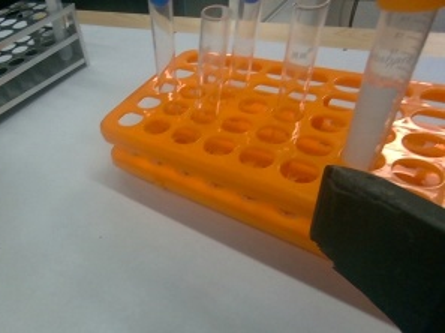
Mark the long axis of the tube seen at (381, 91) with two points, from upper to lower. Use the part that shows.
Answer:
(415, 0) and (355, 168)
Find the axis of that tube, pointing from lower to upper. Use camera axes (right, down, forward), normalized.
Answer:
x=-0.01, y=-0.76, z=-0.66
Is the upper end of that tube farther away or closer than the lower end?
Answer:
closer
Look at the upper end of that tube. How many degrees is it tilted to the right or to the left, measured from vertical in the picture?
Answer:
20 degrees right
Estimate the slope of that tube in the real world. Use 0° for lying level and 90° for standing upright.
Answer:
87 degrees
